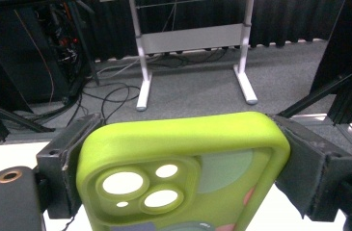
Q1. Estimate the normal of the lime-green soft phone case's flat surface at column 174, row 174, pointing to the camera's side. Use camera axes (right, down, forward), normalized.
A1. (0.22, 0.55, -0.80)

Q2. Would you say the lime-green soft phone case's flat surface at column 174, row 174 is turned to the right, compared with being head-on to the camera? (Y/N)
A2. Y

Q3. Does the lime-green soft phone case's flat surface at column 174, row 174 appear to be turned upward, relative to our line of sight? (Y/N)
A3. N

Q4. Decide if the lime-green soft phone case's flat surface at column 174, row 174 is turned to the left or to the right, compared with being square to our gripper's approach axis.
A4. Right

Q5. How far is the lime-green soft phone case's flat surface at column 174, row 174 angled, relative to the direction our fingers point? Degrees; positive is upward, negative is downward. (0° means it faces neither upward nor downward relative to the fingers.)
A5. -16

